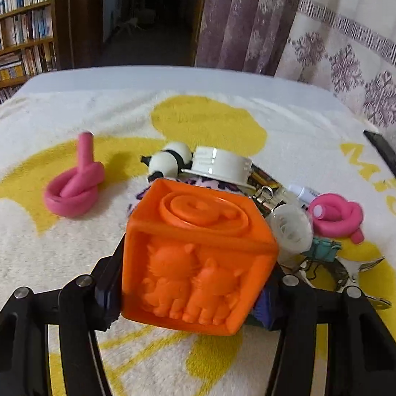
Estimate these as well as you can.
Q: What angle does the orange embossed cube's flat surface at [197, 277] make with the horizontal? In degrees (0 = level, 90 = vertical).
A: 56 degrees.
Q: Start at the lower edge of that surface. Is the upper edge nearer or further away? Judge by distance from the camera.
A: Nearer.
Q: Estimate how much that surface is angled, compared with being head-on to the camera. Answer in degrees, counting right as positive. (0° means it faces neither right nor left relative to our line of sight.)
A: 1
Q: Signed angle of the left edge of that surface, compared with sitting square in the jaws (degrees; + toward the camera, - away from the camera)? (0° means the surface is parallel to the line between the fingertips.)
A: -3
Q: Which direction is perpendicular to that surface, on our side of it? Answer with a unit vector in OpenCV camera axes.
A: [0.01, 0.30, -0.95]
